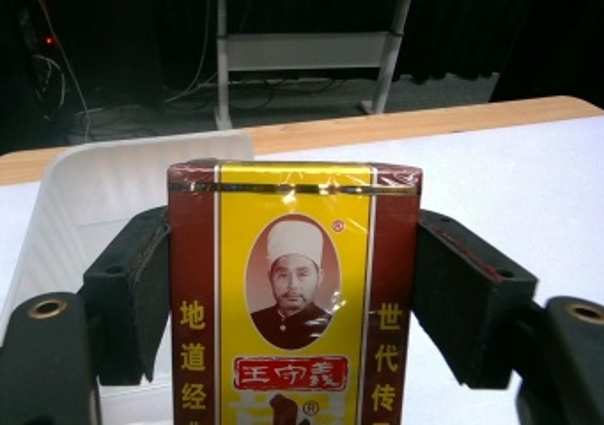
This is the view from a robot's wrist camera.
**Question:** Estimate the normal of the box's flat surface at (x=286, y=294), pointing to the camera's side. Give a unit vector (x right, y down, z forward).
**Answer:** [0.12, 0.10, -0.99]

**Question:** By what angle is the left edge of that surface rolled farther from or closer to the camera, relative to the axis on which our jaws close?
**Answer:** 1° farther

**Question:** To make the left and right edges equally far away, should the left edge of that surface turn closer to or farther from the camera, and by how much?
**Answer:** Turn it 4° farther from the camera

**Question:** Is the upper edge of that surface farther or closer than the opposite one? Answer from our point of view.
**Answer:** Closer

